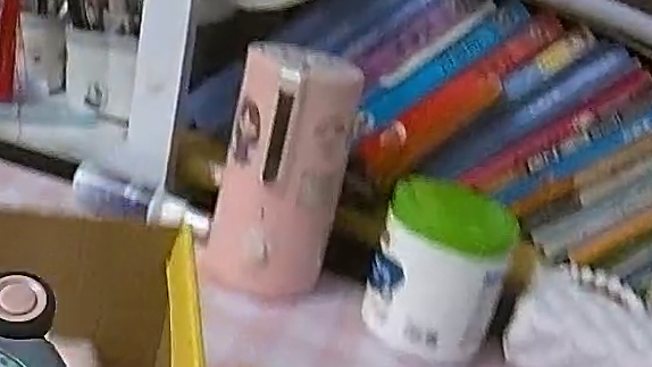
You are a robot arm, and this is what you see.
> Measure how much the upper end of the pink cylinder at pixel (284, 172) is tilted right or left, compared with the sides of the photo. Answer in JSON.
{"direction": "right", "degrees": 13}
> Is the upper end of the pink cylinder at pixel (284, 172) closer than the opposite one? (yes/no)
Yes.
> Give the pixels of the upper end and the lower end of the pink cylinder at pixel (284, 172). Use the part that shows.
(310, 49) and (254, 295)
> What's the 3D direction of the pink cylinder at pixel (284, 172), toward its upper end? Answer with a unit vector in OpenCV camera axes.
(0.24, -0.92, -0.31)
